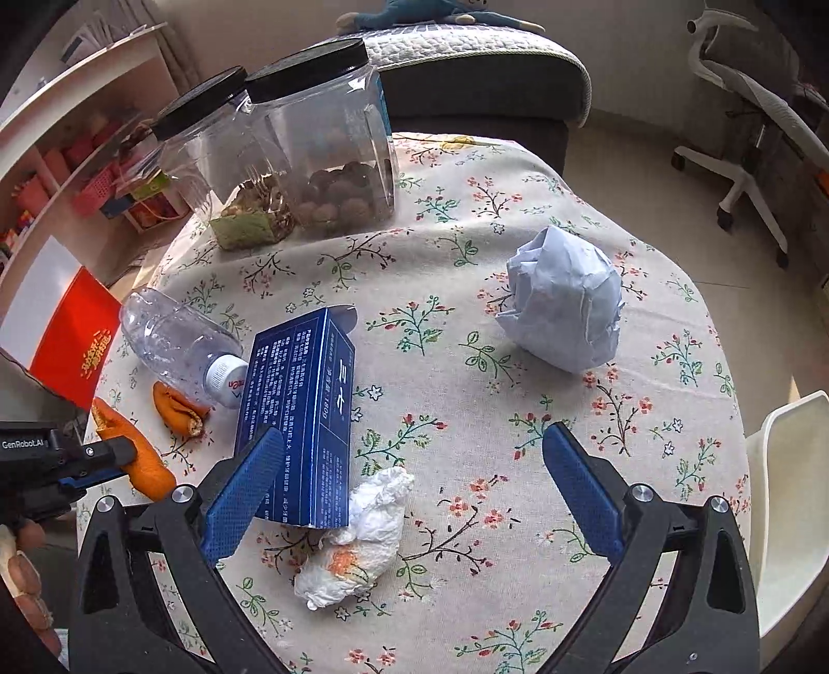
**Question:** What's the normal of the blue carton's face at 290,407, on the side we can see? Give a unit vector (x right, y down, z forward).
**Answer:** x=-0.36, y=-0.54, z=-0.76

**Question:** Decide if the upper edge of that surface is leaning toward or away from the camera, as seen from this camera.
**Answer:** away from the camera

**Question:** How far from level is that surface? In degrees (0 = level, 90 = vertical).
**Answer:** 15°

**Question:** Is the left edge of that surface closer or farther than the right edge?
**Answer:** farther

